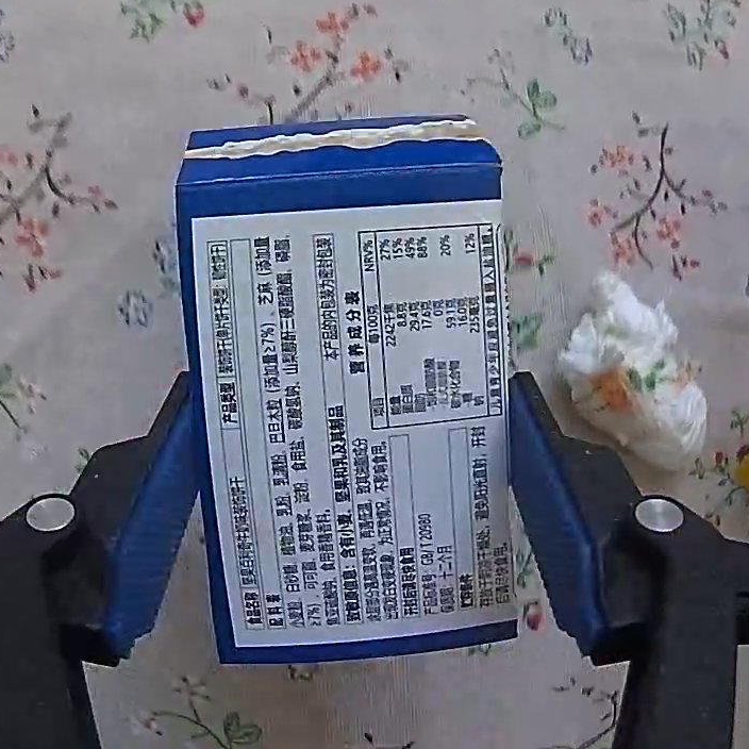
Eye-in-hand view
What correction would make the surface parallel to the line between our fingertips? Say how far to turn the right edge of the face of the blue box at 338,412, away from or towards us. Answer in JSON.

{"turn": "towards", "degrees": 5}

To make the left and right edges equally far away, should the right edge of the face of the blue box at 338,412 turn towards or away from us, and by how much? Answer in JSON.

{"turn": "towards", "degrees": 4}

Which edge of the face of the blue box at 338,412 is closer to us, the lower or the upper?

Upper.

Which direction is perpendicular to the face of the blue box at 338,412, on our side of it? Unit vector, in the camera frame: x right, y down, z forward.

x=0.12, y=0.12, z=-0.98

